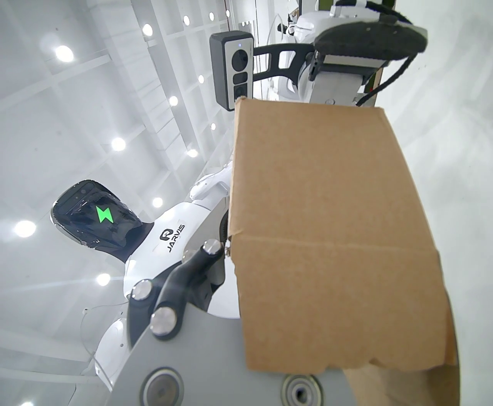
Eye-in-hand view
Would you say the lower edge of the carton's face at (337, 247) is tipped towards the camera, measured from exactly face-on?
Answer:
Yes
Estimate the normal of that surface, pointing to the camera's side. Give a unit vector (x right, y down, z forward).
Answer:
(0.04, -0.43, -0.90)
